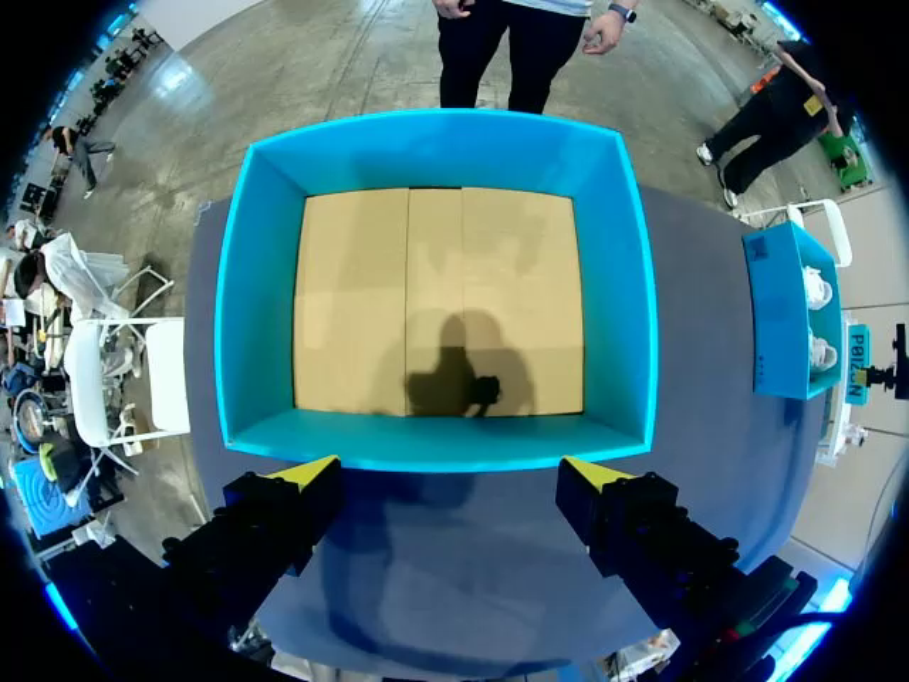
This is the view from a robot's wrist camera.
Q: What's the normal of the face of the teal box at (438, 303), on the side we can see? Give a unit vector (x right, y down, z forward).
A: [0.02, -0.02, -1.00]
